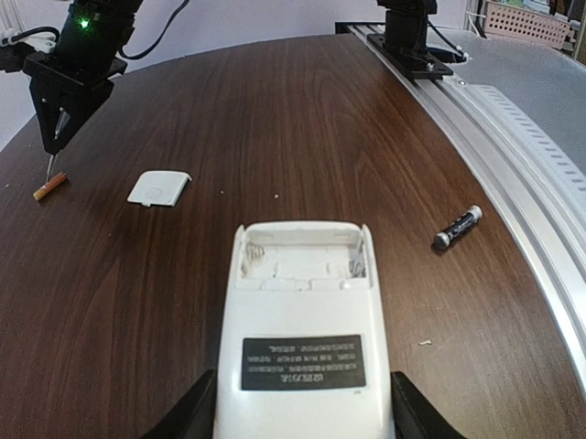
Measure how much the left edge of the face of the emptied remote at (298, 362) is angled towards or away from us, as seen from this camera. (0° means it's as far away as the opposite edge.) Away by 1 degree.
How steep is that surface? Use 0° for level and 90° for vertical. 5 degrees.
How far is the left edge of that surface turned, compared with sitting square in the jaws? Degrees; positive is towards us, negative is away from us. 0
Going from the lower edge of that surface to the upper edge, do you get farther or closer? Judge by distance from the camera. Farther.
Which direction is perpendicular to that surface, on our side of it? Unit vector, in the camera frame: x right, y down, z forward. [-0.02, -0.66, -0.75]
